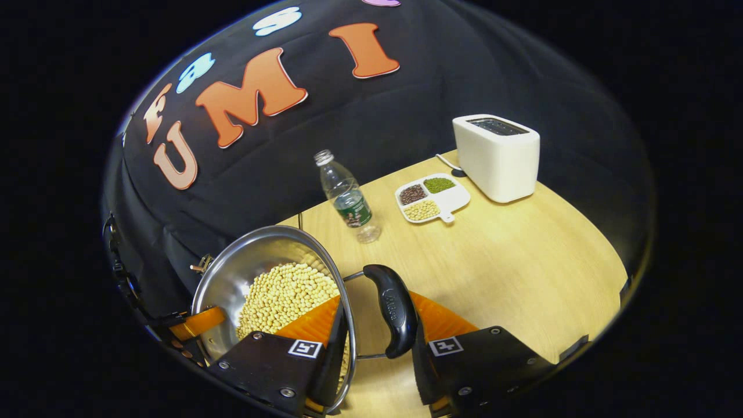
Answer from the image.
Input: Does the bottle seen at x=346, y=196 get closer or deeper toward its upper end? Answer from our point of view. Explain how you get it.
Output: Ends: upper x=319, y=151; lower x=373, y=241
Axis, lower to upper (right, down, forward): x=-0.36, y=-0.78, z=-0.52
Result: Closer.
